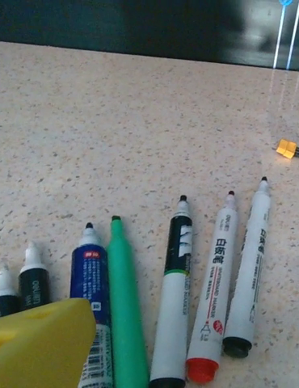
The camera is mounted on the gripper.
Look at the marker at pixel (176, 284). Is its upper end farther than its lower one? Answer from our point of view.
yep
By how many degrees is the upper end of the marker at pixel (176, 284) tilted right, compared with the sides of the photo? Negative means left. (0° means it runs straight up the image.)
5
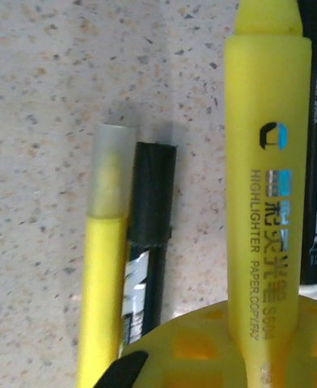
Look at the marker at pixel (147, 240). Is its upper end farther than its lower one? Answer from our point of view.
nope
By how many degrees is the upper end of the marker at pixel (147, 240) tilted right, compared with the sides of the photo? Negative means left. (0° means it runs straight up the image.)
5
